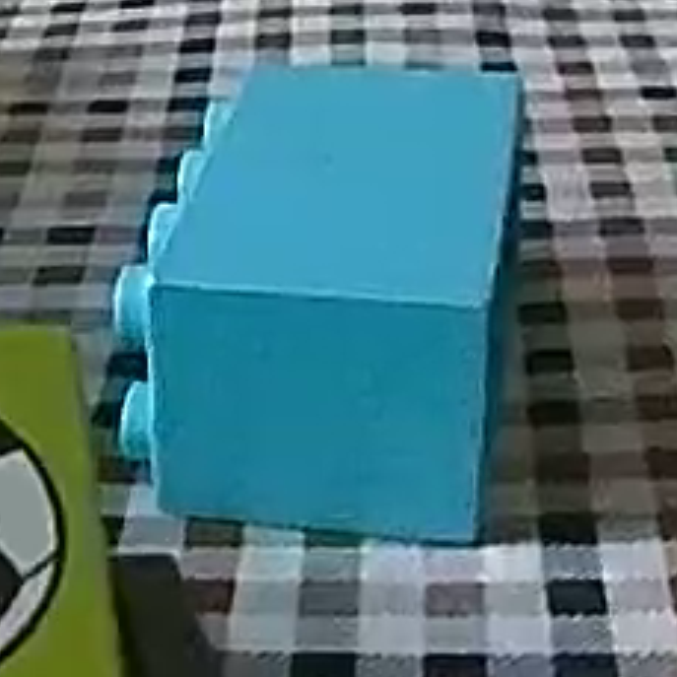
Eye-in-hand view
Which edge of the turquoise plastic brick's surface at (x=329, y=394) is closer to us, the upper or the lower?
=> Upper.
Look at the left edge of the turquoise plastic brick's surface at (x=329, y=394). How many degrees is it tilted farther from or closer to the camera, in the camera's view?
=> 10 degrees farther.
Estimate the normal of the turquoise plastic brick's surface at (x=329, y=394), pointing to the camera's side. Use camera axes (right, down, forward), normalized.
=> x=-0.15, y=0.48, z=-0.87
